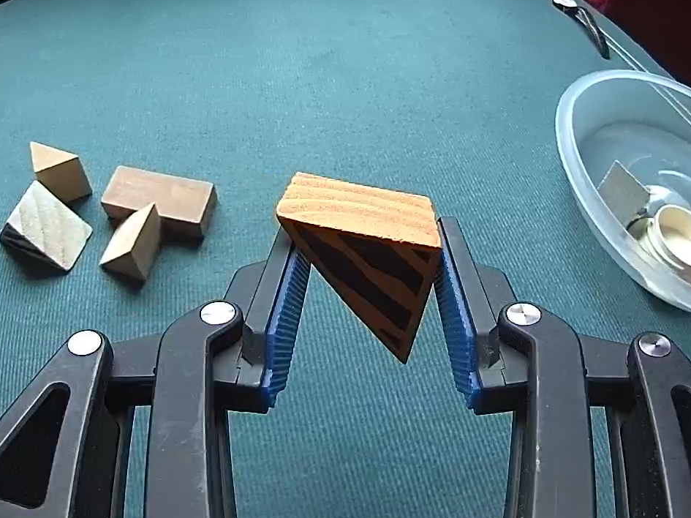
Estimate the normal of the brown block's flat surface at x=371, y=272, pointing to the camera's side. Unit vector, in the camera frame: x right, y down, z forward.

[-0.15, 0.65, -0.74]

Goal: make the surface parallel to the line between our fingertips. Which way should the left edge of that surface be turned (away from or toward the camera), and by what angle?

turn it toward the camera by 7 degrees

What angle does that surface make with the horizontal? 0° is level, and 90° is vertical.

73 degrees

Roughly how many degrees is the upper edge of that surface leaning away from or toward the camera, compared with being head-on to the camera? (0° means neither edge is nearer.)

toward the camera by 43 degrees

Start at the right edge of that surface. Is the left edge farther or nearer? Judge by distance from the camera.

farther

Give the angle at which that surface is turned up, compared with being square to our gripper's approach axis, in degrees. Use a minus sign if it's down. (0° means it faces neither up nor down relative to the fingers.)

-7

